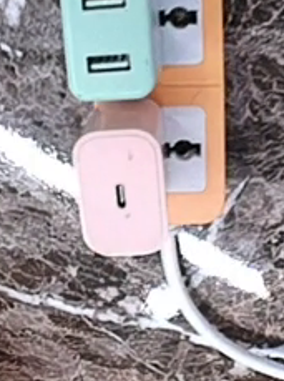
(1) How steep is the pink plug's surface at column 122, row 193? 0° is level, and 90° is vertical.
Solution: 0 deg
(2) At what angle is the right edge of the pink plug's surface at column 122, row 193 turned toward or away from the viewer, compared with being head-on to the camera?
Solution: Toward by 7 deg
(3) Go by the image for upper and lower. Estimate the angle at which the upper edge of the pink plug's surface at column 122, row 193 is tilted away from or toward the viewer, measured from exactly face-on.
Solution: Toward by 22 deg
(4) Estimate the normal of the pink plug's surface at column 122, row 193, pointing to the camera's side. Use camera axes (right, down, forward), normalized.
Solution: x=-0.08, y=0.37, z=-0.92
